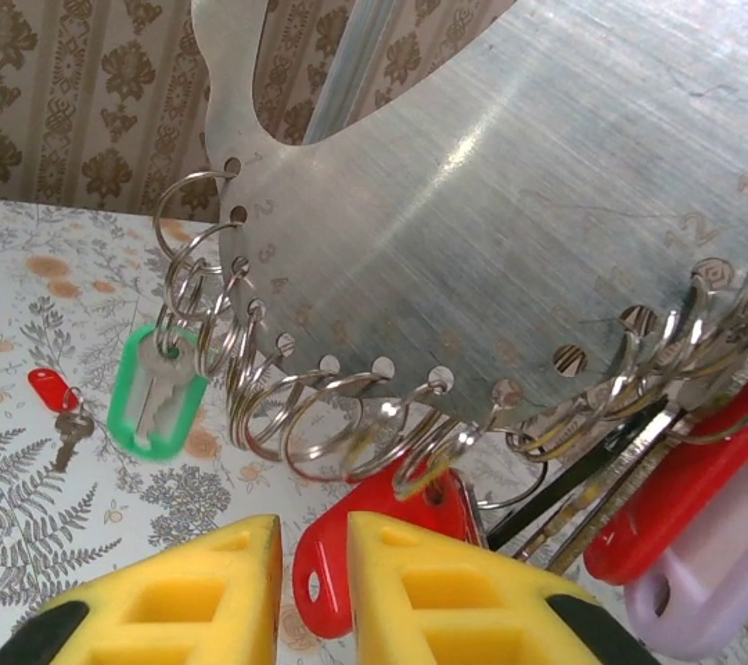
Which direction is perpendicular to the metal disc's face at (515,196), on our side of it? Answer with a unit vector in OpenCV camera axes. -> (-0.40, 0.01, -0.92)
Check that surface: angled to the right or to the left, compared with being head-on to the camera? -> Left
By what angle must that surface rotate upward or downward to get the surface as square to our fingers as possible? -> Turn it down by 25 degrees
